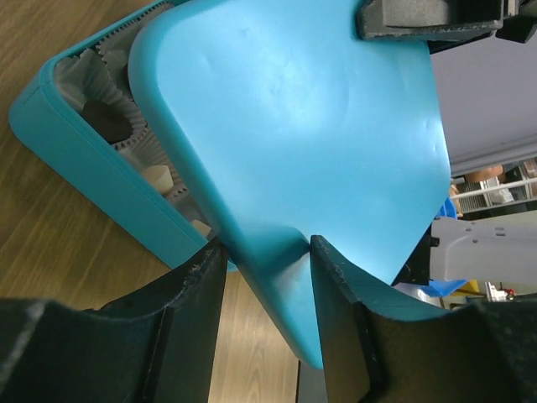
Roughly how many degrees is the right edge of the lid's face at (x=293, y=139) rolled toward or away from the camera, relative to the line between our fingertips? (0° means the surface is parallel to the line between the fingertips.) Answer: 38 degrees away from the camera
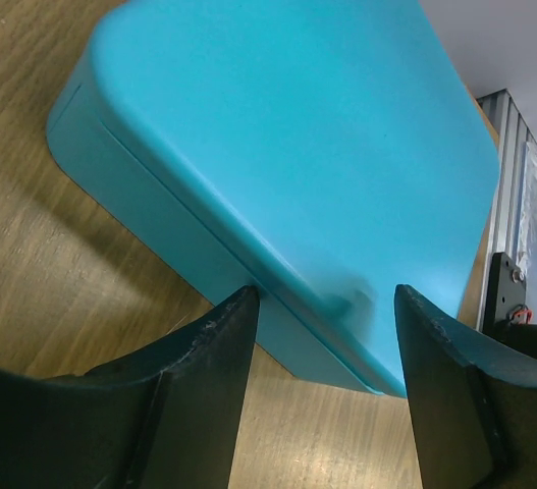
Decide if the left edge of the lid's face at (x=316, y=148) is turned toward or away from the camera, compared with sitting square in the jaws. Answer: toward the camera
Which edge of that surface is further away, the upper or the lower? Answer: the upper edge
